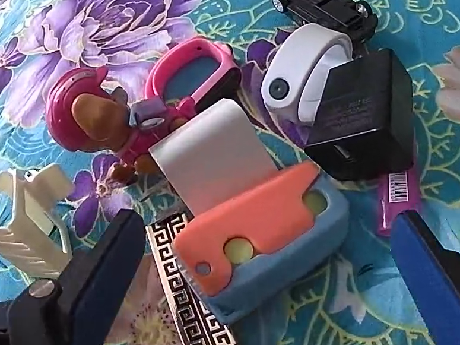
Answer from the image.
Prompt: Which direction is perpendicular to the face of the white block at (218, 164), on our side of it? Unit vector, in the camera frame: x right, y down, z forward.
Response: x=0.20, y=0.14, z=-0.97

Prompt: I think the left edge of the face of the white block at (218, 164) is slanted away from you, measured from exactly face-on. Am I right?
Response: no

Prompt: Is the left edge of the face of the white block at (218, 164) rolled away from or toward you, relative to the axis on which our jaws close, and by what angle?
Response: toward me by 17 degrees

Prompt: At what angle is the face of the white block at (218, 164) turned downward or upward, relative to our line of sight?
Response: downward by 7 degrees

